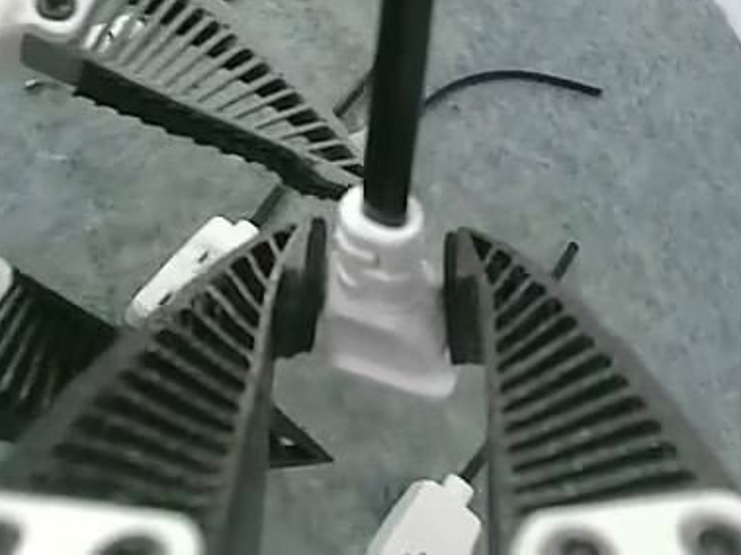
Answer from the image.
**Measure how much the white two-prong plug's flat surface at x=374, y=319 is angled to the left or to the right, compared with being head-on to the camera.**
7° left

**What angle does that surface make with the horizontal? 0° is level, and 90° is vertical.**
56°

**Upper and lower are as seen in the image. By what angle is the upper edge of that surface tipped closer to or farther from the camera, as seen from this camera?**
34° closer

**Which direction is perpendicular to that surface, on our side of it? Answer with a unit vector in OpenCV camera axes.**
(-0.10, 0.52, -0.85)

